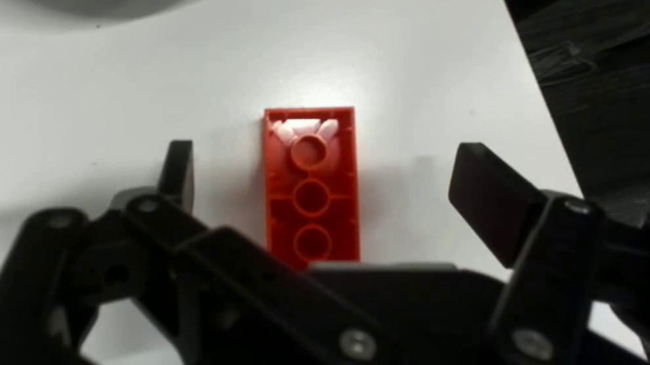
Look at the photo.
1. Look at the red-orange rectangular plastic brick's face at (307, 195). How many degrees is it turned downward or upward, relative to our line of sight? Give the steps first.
Normal (right, down, forward): (0.12, 0.01, -0.99)
Result: Downward by 2°.
